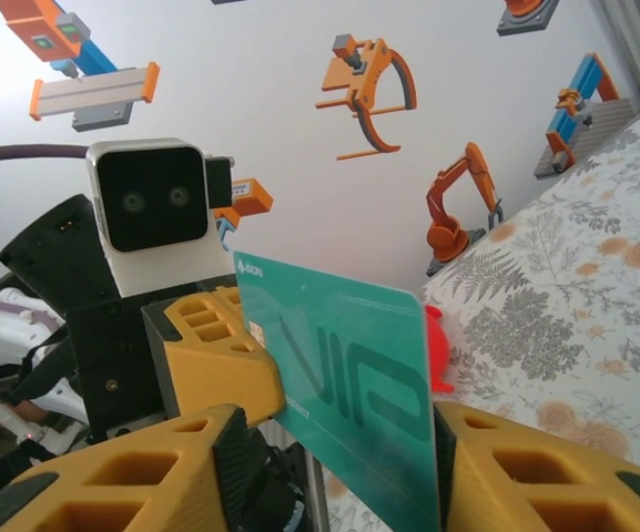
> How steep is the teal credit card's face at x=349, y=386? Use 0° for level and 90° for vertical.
57°
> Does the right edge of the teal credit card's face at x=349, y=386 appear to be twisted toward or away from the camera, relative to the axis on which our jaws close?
toward
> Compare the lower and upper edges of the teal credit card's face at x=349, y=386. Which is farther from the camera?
the lower edge
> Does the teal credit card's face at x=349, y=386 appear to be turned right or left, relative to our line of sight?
left
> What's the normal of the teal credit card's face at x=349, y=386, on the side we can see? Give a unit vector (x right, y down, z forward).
(-0.84, 0.22, -0.49)
